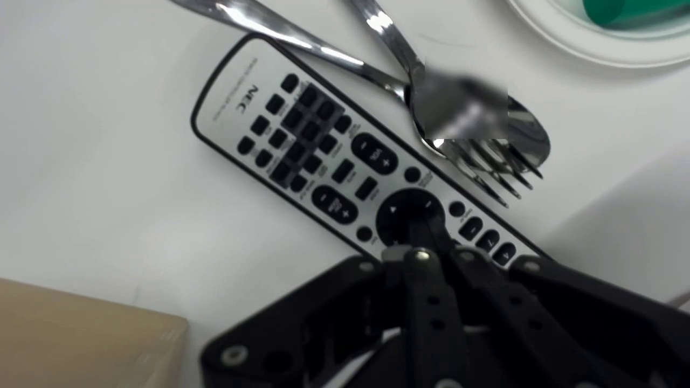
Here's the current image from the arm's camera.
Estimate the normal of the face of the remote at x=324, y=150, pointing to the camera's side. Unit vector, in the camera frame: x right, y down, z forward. [0.02, 0.22, -0.97]
